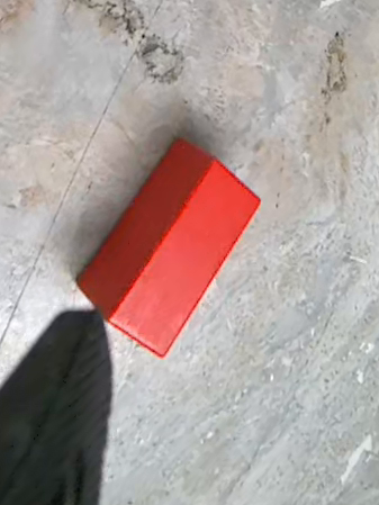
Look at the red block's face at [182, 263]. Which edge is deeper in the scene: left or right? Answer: right
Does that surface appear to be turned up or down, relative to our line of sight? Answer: down
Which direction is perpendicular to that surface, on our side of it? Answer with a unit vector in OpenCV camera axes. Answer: (0.45, 0.33, -0.83)
